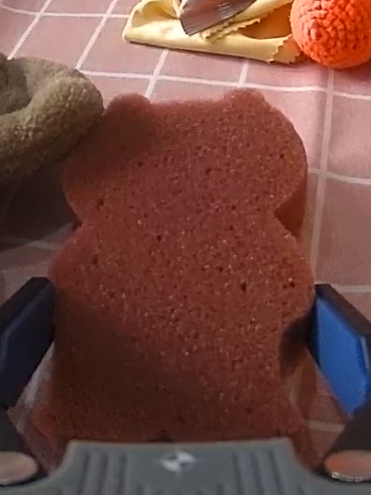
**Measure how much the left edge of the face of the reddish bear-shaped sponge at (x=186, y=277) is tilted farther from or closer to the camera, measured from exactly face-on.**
7 deg farther from the camera.

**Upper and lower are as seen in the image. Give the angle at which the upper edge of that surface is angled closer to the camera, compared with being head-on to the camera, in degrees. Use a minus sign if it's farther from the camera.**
-29

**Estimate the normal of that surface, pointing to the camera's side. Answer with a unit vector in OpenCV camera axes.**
x=-0.11, y=-0.52, z=-0.85

